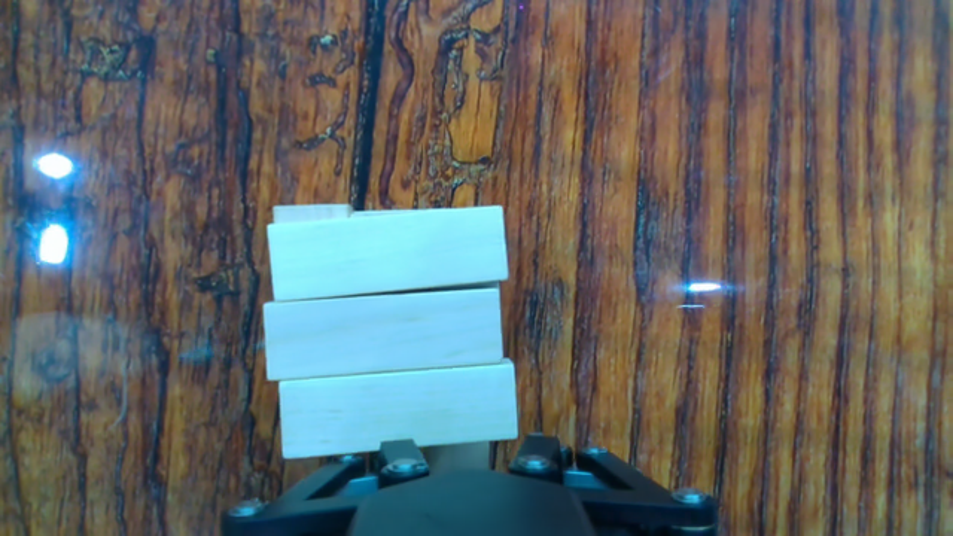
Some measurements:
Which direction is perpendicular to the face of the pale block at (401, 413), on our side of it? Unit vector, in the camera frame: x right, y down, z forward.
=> (0.07, 0.05, -1.00)
